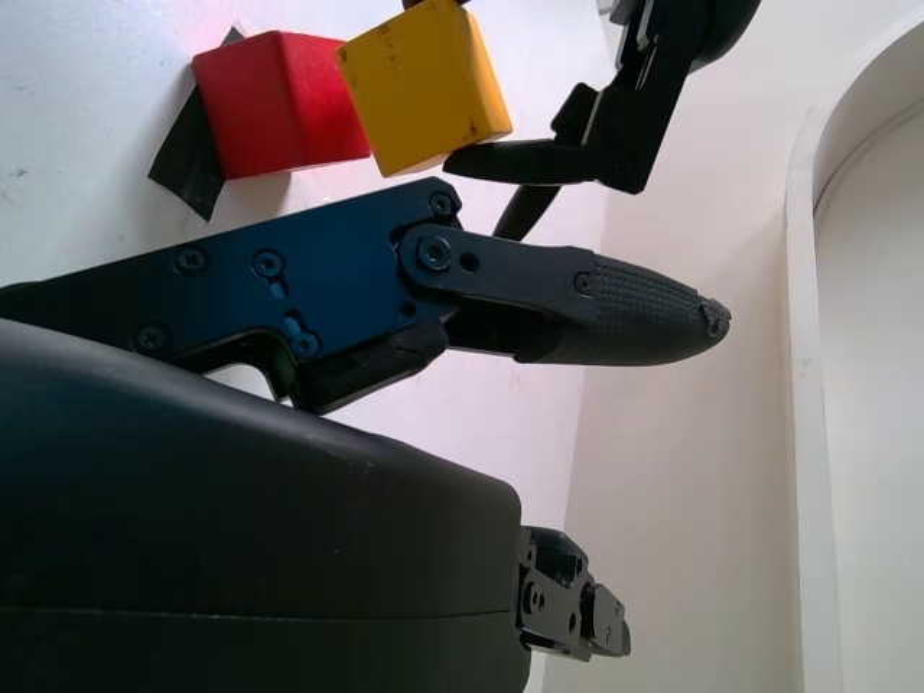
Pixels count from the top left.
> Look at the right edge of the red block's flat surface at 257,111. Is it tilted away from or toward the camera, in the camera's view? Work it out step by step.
Normal (right, down, forward): (-0.43, 0.39, -0.81)
Result: toward
